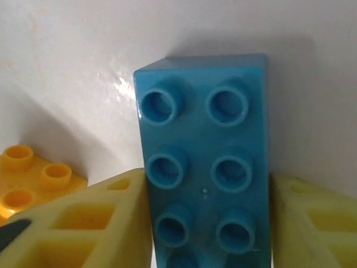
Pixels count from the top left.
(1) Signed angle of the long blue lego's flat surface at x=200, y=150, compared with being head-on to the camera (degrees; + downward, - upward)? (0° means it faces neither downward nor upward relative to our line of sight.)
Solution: 24
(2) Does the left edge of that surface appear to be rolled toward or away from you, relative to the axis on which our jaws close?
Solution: away
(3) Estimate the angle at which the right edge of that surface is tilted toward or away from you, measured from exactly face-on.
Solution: toward by 13 degrees
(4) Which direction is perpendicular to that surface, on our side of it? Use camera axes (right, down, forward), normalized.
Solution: (-0.27, 0.35, -0.90)
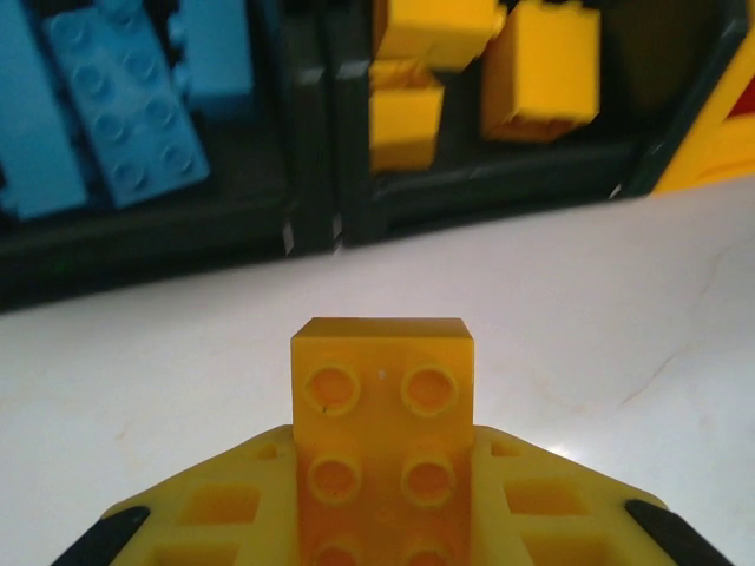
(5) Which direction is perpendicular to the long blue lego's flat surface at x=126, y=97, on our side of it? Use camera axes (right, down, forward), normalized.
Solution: (0.24, 0.01, -0.97)
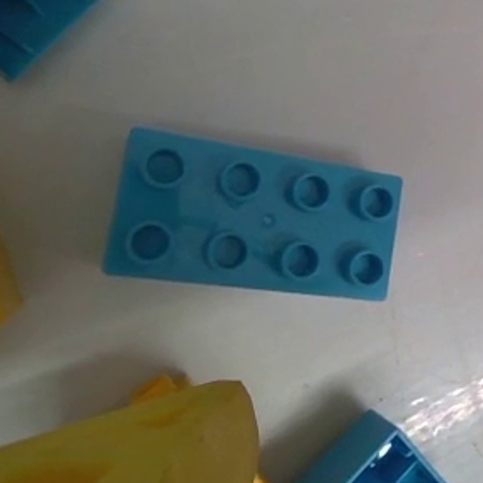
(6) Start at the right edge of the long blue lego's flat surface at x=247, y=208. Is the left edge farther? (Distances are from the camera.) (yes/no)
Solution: no
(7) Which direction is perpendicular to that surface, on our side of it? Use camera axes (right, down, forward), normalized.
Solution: (0.16, 0.02, -0.99)
